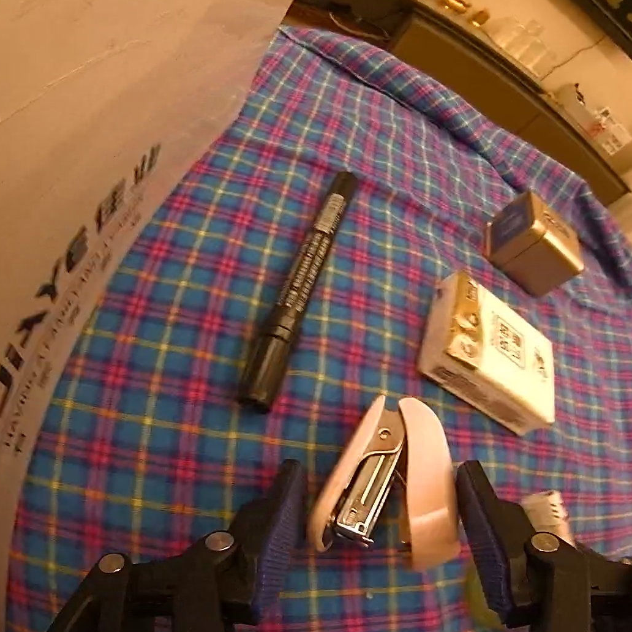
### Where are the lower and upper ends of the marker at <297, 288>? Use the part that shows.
<250, 407> and <352, 173>

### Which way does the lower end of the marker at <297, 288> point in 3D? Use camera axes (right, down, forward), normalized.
(-0.29, 0.79, -0.54)

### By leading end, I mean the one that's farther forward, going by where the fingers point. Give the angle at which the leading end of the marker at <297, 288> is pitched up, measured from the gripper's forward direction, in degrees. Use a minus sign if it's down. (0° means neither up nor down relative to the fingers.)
47

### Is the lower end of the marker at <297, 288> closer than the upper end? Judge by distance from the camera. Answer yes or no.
yes

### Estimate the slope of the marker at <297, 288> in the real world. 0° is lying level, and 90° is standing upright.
1 degree

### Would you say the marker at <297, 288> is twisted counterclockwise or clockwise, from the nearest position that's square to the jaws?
clockwise

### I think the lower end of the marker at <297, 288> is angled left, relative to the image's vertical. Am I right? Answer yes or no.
yes

